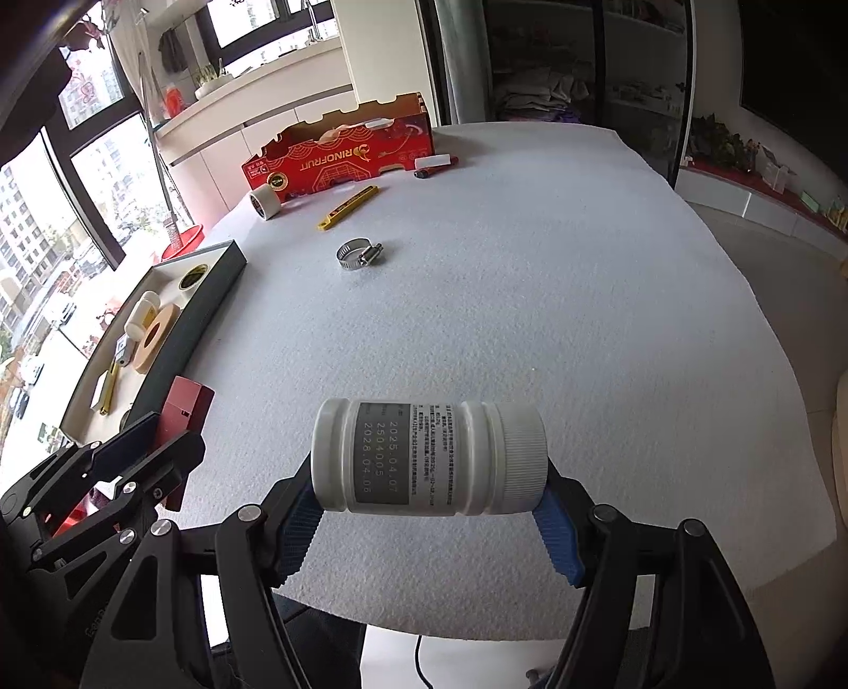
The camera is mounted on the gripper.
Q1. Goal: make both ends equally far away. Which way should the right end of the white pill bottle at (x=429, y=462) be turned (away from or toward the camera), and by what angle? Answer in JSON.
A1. {"turn": "toward", "degrees": 4}

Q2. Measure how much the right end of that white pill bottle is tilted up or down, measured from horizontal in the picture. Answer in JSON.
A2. {"direction": "down", "degrees": 1}

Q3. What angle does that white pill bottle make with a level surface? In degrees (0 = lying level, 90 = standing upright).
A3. 12 deg

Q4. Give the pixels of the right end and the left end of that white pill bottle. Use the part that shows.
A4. (x=547, y=459) and (x=311, y=455)

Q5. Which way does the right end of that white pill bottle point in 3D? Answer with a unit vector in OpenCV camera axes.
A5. x=1.00, y=0.04, z=0.04

